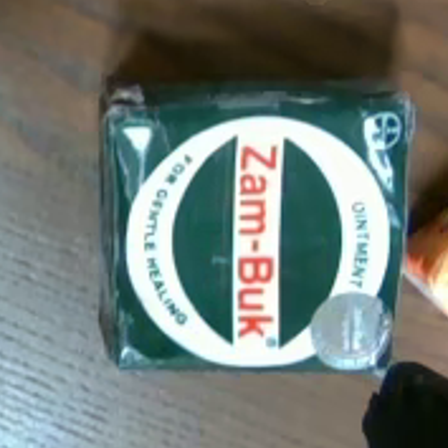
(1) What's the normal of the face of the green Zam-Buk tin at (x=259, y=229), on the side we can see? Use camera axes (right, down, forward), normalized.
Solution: x=0.18, y=0.28, z=-0.94
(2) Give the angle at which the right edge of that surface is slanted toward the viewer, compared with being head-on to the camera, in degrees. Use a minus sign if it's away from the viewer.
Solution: -13
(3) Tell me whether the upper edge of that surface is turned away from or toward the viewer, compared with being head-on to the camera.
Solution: Toward.
